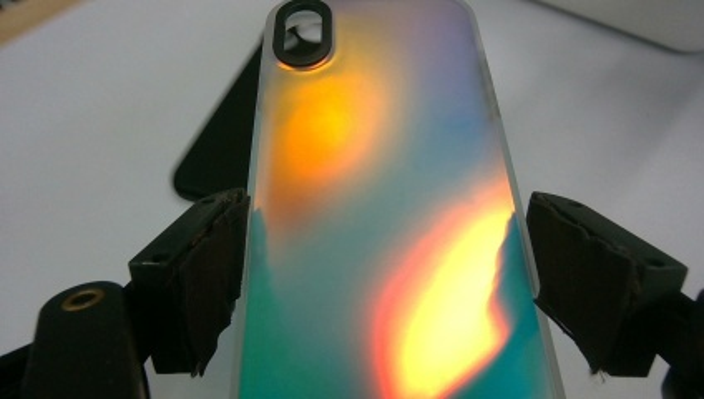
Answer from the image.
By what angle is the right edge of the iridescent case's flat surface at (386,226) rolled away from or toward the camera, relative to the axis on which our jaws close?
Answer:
toward by 1°
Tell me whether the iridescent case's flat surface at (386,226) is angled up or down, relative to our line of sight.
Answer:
up
